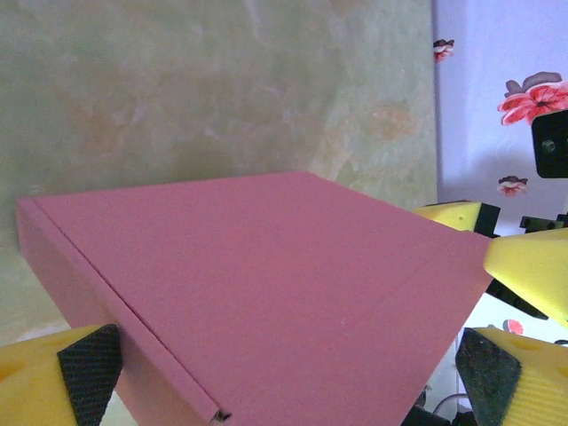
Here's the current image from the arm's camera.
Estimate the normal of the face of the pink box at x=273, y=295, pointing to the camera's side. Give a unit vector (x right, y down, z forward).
[0.20, -0.91, -0.37]
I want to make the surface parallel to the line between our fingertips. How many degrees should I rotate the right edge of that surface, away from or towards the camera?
turn it towards the camera by 11°
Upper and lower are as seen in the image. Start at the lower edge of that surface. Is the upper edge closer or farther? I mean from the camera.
farther
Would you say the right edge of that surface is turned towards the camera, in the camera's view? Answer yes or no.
no
